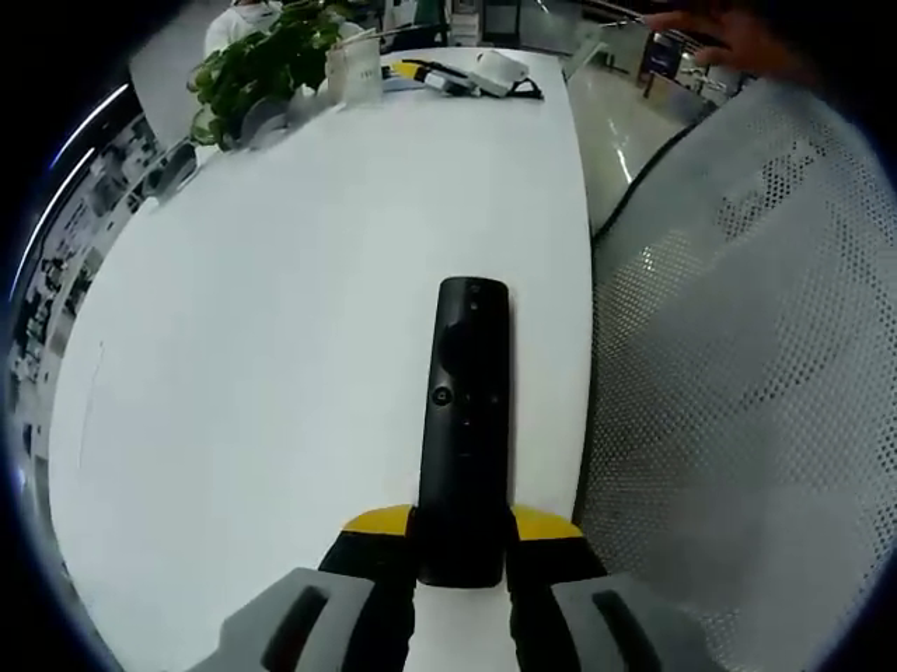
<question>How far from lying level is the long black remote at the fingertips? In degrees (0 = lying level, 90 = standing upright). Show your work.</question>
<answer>Ends: lower [457, 587]; upper [475, 277]
Axis, upper to lower (right, down, forward): [-0.08, 0.91, -0.42]
Up: [-0.06, -0.45, -0.89]
Result: 2 degrees.</answer>
